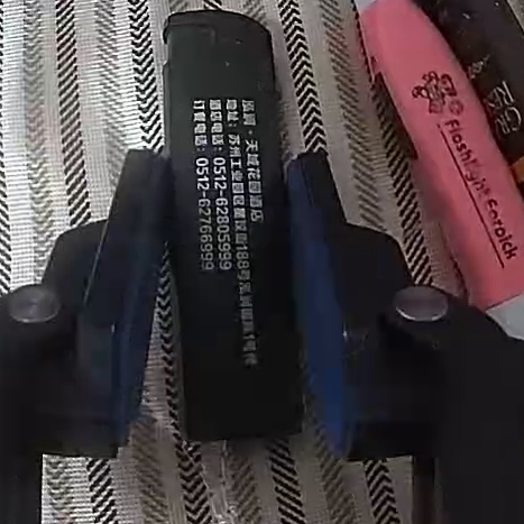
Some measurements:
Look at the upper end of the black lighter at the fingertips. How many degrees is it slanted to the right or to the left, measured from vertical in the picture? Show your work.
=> Ends: upper (219, 9); lower (244, 440)
Result: 3° left.
